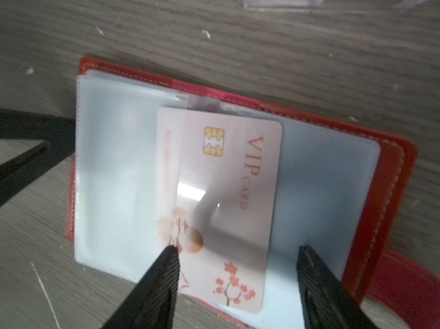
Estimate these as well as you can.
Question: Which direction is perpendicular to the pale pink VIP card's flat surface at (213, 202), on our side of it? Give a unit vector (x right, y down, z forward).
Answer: x=-0.35, y=0.28, z=-0.90

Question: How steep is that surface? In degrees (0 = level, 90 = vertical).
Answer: 3°

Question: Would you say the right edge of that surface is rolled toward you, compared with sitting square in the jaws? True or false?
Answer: true

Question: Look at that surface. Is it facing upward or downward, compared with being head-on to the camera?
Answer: down

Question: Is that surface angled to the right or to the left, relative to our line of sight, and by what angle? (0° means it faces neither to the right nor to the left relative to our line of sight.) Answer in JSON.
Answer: {"direction": "left", "degrees": 24}

